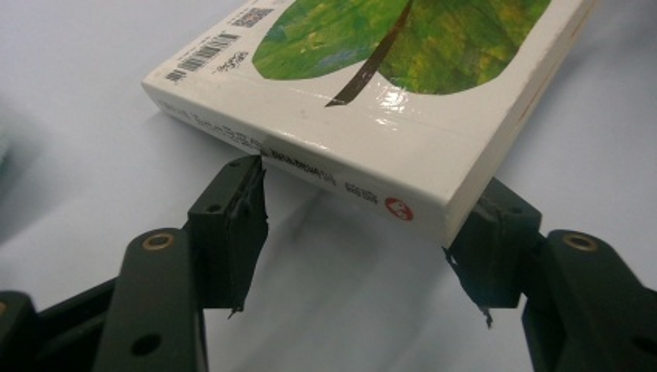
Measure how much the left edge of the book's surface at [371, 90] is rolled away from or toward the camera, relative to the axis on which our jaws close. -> 13 deg away
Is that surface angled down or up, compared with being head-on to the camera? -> up
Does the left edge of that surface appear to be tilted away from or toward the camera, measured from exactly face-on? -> away
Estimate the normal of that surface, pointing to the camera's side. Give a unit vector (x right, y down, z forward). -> (-0.23, -0.53, -0.82)
